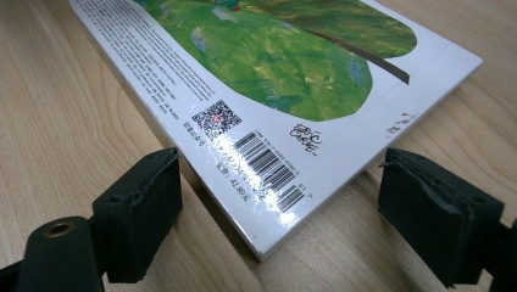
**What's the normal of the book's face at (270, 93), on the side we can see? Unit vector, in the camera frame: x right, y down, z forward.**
(-0.02, -0.45, -0.89)

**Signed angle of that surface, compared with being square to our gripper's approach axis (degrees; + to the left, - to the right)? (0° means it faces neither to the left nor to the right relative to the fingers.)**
3

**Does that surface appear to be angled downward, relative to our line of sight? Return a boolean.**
False

